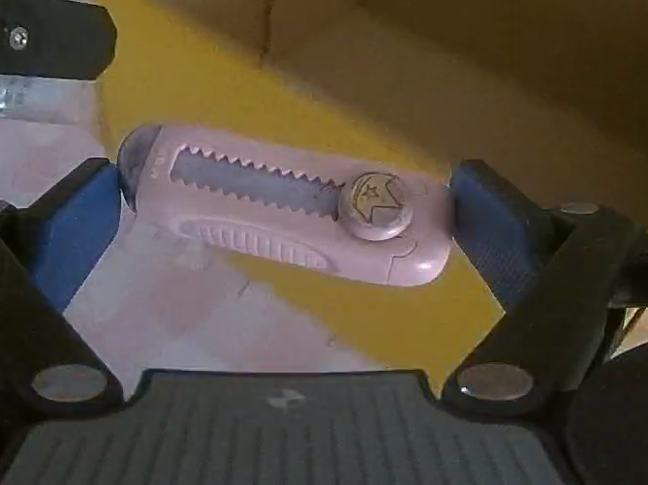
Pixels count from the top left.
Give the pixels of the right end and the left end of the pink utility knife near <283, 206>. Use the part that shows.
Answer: <452, 240> and <116, 165>
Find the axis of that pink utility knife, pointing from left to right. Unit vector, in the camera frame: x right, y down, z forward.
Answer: [0.98, 0.21, 0.02]
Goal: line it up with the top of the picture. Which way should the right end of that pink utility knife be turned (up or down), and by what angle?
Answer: Turn it 13° up.
